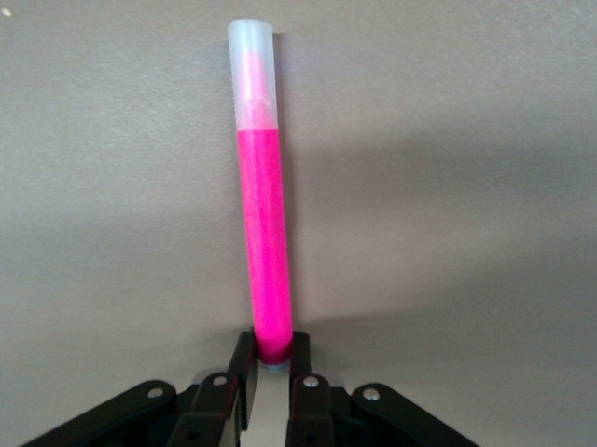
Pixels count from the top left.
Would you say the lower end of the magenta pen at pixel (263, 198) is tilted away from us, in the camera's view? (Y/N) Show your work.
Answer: Ends: lower (278, 365); upper (246, 19)
Axis, upper to lower (right, down, forward): x=0.07, y=0.97, z=0.21
Result: Y
